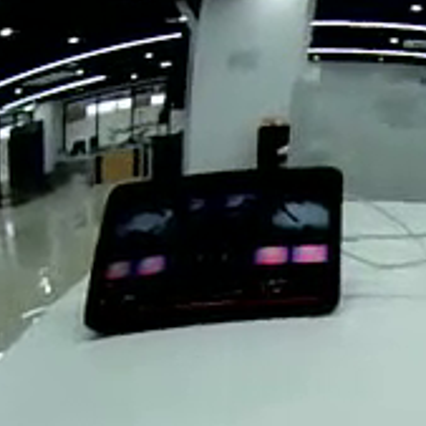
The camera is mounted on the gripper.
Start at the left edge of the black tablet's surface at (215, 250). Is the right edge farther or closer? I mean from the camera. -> Closer.
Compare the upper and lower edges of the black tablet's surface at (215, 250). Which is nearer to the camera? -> The lower edge.
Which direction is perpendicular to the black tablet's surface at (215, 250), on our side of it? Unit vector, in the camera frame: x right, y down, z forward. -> x=-0.18, y=-0.53, z=-0.83
